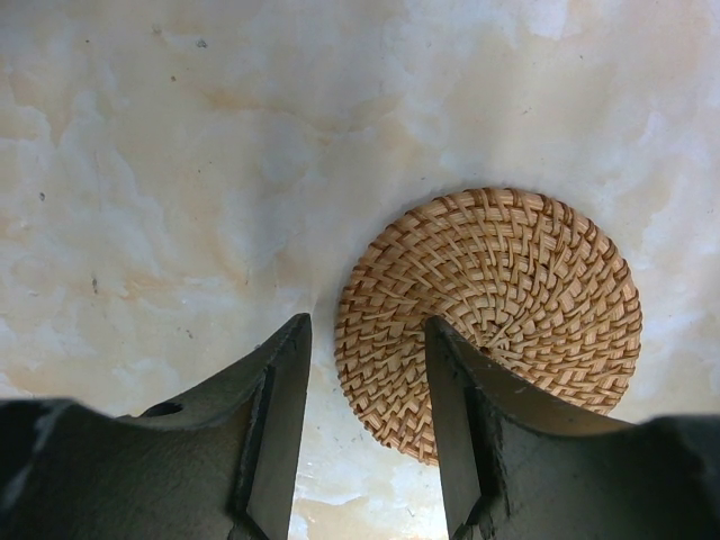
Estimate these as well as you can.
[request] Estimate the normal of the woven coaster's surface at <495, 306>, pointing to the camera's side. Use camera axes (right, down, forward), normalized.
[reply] (-0.06, 0.22, -0.97)
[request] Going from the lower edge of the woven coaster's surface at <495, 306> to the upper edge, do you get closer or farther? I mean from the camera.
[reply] closer
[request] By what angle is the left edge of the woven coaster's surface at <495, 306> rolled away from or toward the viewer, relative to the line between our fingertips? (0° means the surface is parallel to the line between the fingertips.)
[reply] 1 degree away
